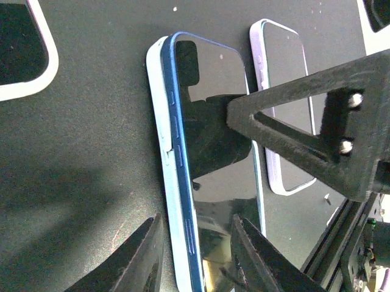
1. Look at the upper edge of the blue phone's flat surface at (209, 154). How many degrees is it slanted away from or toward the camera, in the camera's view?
Away by 3°.
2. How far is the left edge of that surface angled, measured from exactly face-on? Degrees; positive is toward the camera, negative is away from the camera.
50
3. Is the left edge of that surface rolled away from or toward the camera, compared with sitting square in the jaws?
Toward.
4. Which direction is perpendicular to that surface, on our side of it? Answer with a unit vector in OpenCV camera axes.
[0.73, -0.06, -0.68]
